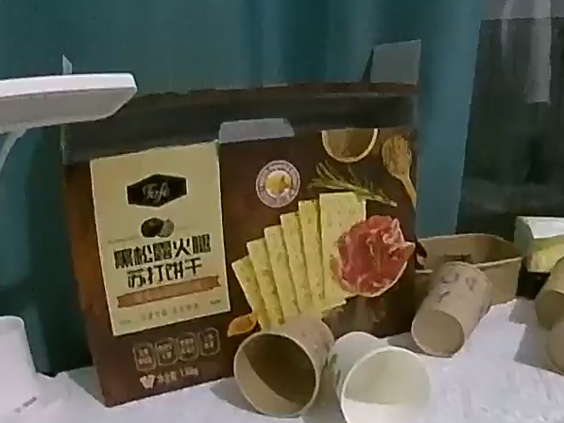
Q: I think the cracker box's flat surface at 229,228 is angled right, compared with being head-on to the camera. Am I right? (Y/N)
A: Y
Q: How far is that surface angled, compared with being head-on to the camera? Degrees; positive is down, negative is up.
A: 11
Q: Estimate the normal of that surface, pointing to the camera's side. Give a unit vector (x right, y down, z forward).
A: x=0.32, y=0.17, z=-0.93
